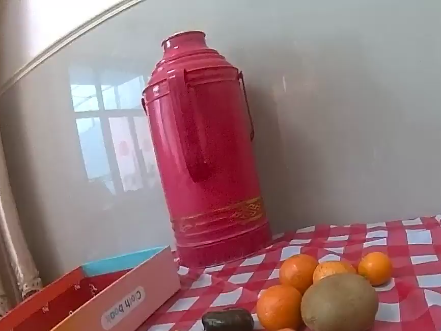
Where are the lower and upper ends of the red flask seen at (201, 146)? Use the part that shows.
(228, 261) and (182, 32)
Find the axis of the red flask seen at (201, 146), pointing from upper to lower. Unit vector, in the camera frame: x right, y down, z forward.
[0.22, 0.98, 0.03]
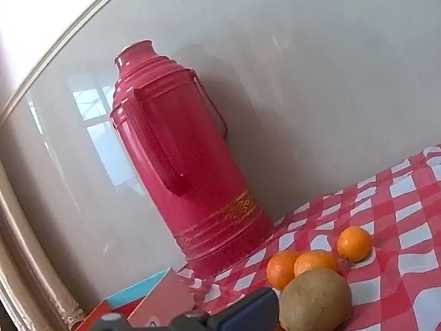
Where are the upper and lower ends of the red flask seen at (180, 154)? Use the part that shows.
(136, 42) and (237, 262)
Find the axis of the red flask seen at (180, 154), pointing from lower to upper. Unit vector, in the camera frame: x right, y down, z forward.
[-0.45, -0.89, -0.04]
